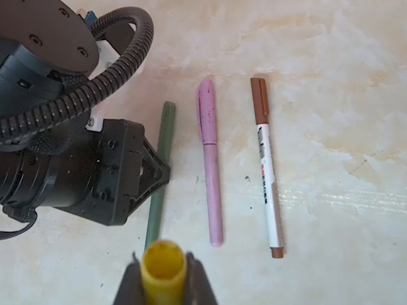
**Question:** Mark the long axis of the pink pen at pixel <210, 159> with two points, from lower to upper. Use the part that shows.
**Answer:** <217, 246> and <204, 79>

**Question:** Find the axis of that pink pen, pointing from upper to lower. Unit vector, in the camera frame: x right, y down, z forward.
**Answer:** (0.06, 0.99, -0.11)

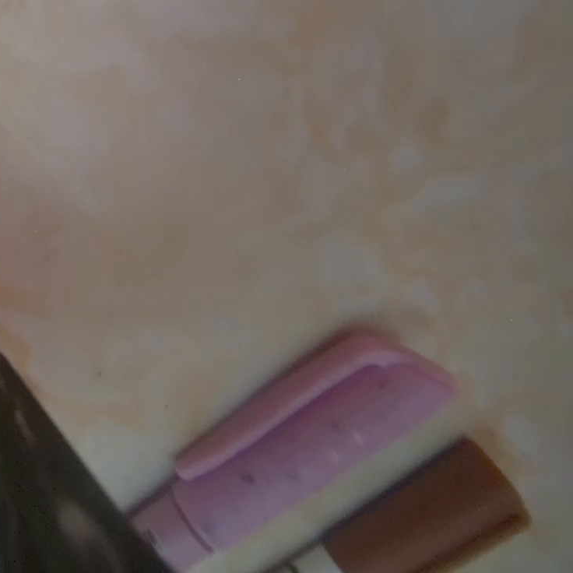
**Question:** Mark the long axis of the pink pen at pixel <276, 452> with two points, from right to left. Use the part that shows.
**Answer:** <418, 349> and <147, 546>

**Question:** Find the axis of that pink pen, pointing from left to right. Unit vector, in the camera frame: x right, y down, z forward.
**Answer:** (0.72, -0.69, 0.04)

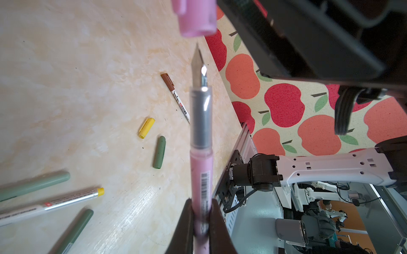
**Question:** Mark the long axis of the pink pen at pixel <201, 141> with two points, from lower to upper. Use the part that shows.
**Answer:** <202, 253> and <199, 44>

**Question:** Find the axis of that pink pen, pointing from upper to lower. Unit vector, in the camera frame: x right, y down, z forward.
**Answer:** (0.01, 0.93, 0.36)

